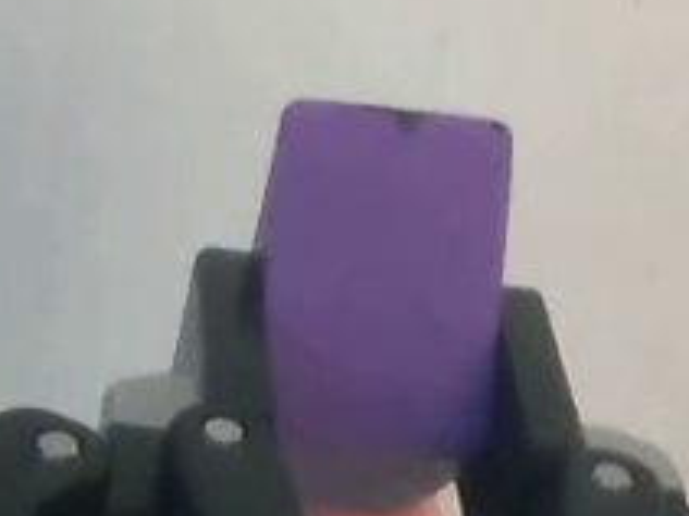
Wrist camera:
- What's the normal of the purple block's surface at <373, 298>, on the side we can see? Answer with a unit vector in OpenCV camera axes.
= (0.11, -0.30, -0.95)
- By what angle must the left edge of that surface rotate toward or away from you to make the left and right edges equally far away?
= Turn it away from me by 7 degrees.
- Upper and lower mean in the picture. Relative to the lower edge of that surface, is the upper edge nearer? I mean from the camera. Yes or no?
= No.
